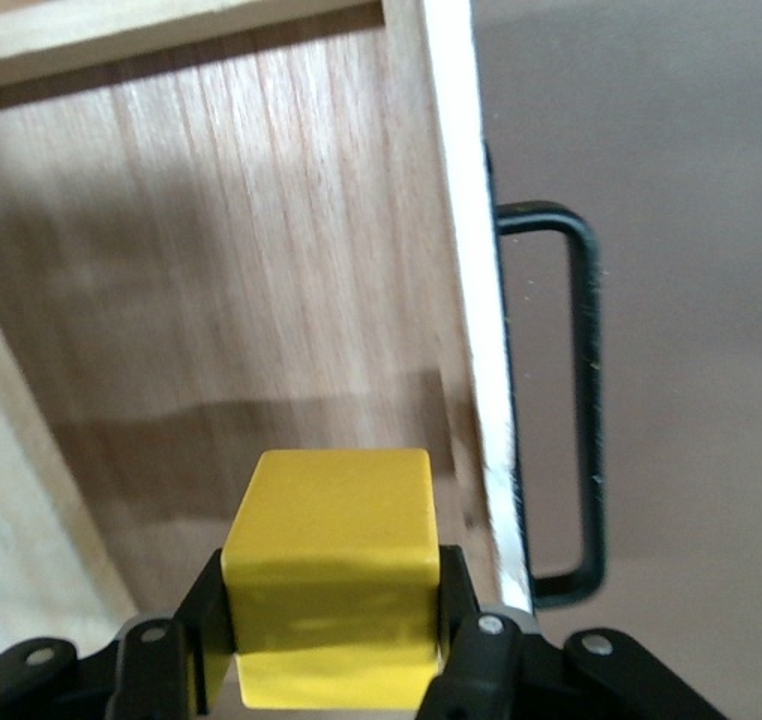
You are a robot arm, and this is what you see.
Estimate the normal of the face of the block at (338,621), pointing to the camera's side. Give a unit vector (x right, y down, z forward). x=-0.02, y=0.30, z=-0.95
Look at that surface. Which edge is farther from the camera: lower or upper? Lower
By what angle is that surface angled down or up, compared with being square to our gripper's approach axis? 11 deg down
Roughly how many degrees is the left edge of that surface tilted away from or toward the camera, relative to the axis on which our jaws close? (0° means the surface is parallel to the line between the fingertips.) 2 deg away
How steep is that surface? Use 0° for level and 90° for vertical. 9 deg
